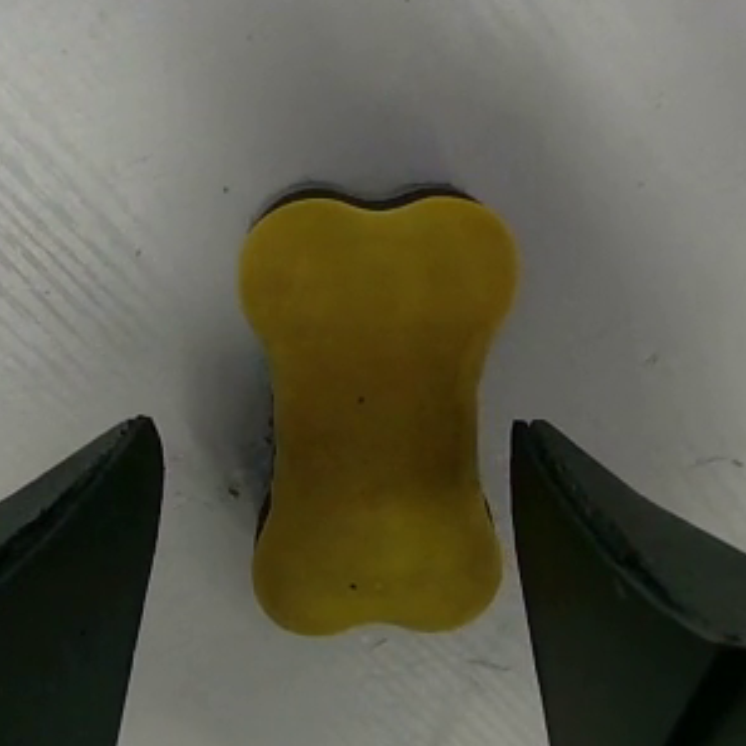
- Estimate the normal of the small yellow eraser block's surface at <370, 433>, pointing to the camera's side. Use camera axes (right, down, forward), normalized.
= (0.05, 0.36, -0.93)
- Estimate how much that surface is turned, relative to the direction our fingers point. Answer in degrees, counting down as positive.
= -32
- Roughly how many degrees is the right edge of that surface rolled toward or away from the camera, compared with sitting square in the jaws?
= away from the camera by 4°
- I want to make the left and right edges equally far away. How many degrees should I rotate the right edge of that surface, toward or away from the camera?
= turn it toward the camera by 3°
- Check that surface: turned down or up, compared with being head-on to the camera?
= down
